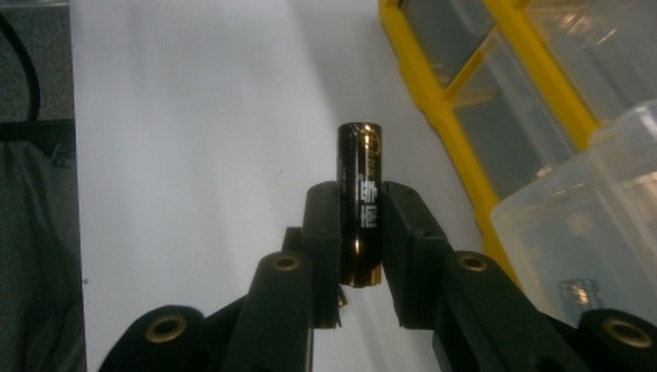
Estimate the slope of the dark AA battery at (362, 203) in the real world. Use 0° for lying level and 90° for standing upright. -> 13°
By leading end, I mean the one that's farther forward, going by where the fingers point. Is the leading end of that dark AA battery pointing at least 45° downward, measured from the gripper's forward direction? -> no
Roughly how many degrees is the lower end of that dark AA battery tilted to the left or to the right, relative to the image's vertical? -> 0°
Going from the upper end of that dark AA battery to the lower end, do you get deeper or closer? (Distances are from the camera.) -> closer
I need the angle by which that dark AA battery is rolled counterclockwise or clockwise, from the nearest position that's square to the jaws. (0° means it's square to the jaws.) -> CW by 1°
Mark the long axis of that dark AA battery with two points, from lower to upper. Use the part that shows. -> (362, 286) and (361, 122)
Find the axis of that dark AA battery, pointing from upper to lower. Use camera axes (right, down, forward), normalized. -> [-0.02, 0.98, -0.20]
